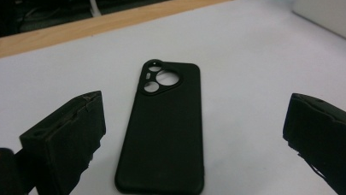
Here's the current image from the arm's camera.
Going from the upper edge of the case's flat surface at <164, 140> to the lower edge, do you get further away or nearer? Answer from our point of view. Nearer.
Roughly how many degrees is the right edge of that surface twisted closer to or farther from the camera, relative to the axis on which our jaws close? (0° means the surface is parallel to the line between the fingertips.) Farther by 3 deg.
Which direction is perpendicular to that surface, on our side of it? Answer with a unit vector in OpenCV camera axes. [0.03, -0.62, -0.78]
